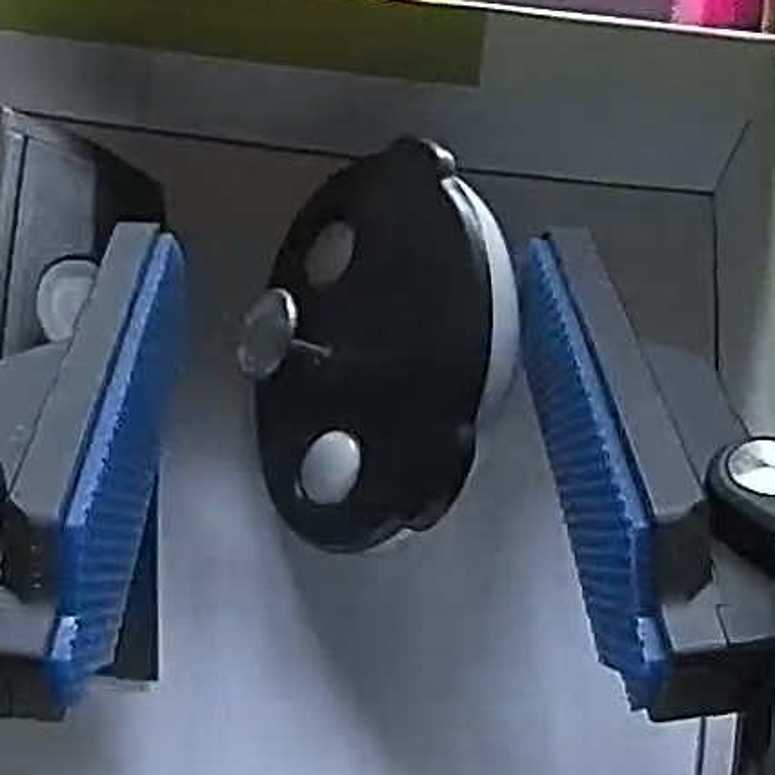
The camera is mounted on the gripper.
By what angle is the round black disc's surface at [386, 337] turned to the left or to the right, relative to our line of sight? 47 degrees left
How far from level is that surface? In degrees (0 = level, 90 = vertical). 47 degrees
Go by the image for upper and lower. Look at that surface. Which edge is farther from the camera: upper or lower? Upper
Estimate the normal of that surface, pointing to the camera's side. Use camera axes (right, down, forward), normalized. (-0.71, -0.18, -0.68)
